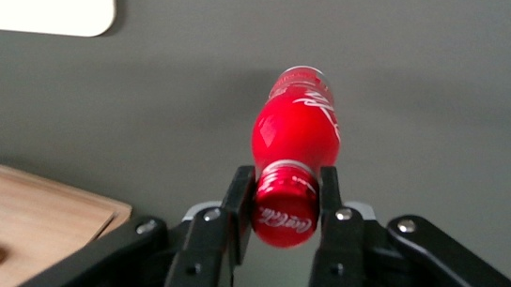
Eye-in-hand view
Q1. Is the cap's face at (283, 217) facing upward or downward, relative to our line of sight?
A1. Downward.

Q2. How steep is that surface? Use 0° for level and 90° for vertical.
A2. 6 degrees.

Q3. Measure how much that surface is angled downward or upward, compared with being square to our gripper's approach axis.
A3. 1 degree downward.

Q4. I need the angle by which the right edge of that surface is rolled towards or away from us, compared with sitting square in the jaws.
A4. 1 degree towards us.

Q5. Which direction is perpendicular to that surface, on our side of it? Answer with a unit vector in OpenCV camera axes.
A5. x=-0.15, y=0.35, z=-0.92

